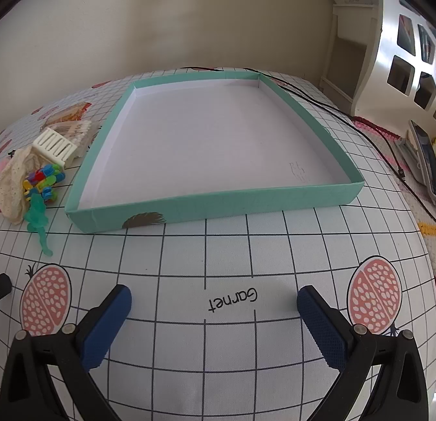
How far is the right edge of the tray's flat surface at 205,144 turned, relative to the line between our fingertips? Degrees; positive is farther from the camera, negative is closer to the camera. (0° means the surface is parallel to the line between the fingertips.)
-1
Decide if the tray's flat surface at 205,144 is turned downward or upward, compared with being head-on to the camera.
Up
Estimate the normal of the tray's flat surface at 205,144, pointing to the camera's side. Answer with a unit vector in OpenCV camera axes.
(0.01, -0.59, -0.81)
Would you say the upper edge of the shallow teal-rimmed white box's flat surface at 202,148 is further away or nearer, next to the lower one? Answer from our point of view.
Further away
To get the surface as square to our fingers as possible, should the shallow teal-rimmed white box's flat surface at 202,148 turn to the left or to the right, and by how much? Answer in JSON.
{"turn": "right", "degrees": 1}
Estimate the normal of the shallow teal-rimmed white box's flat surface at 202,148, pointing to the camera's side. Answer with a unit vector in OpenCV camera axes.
(0.01, -0.59, -0.81)
